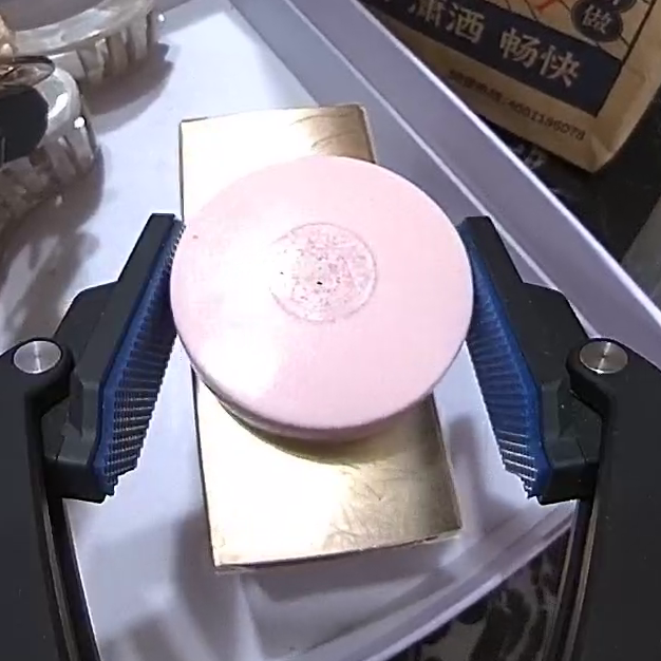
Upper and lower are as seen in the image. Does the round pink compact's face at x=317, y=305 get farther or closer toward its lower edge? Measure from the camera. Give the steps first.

Normal (right, down, forward): x=-0.01, y=-0.27, z=-0.96
Result: closer

